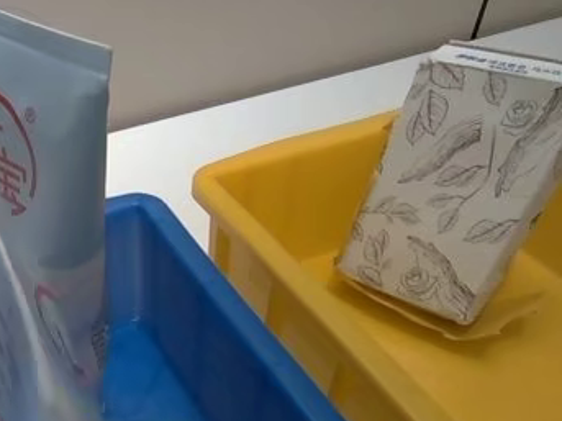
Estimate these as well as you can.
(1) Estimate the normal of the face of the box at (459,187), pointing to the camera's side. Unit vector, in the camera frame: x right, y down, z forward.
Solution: [-0.43, 0.09, -0.90]
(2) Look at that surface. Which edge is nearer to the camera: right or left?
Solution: The right edge
